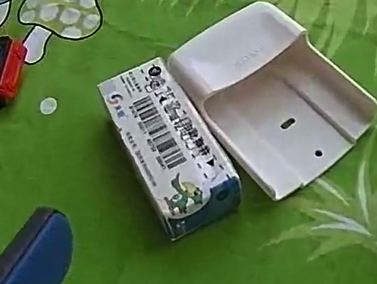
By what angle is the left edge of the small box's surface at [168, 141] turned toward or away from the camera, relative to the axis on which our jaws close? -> 1° away.
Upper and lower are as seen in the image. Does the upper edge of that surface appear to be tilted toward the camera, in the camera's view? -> No.
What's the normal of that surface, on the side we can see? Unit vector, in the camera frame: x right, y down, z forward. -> [-0.14, -0.51, -0.85]
